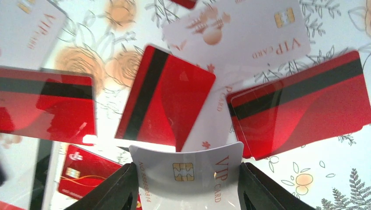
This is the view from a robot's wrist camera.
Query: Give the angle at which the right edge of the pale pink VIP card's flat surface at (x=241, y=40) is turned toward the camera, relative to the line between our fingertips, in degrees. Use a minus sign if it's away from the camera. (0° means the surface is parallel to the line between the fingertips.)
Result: 3
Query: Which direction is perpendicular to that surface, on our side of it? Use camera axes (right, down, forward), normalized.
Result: x=-0.09, y=0.25, z=-0.96
